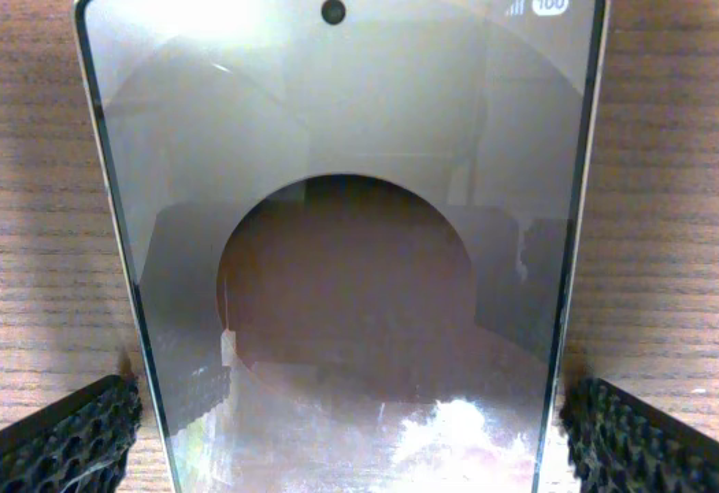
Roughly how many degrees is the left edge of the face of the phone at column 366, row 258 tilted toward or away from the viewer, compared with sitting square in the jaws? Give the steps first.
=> Normal (right, down, forward): [-0.04, 0.32, -0.95]
Line between the fingertips: [1.00, 0.01, 0.01]
Result: Away by 2°.
